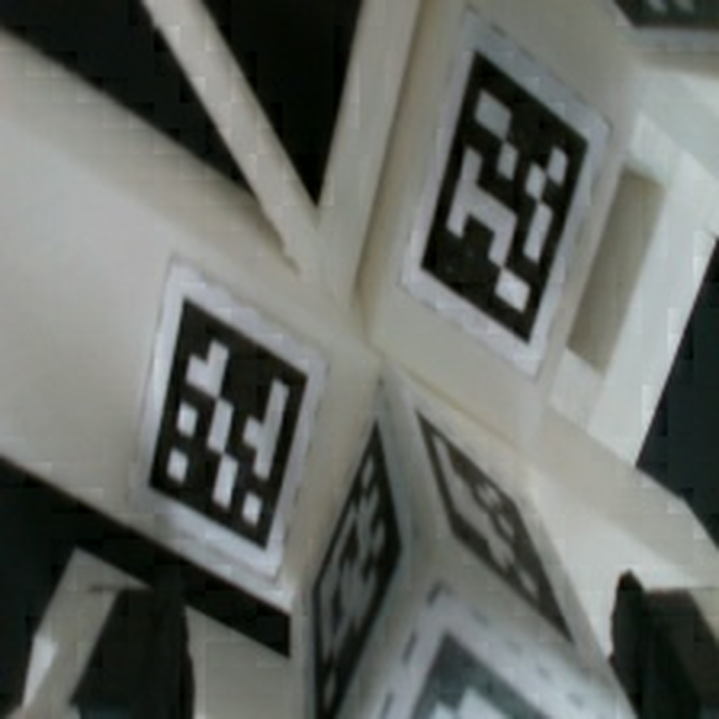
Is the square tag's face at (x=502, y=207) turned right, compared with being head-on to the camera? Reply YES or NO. YES
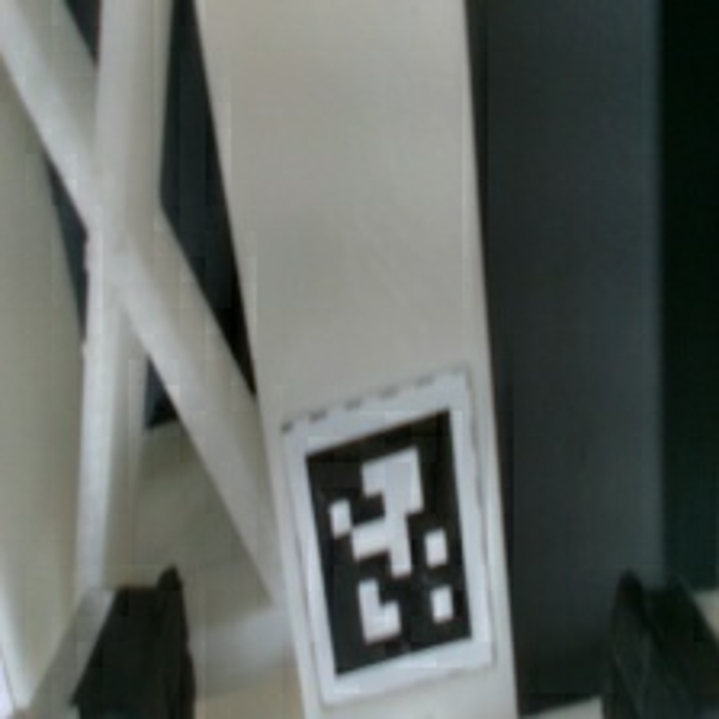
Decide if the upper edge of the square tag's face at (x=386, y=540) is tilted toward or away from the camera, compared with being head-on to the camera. toward
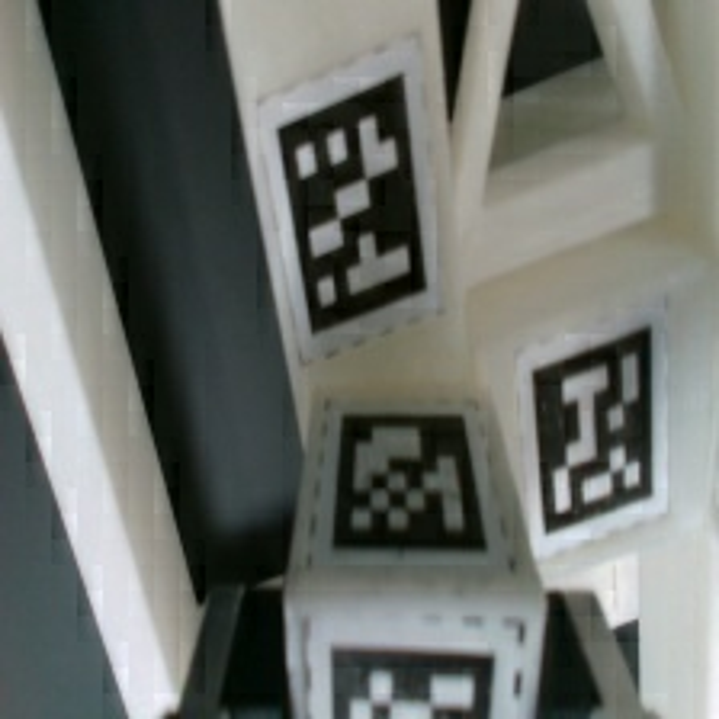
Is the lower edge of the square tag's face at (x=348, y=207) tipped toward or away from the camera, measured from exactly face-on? away
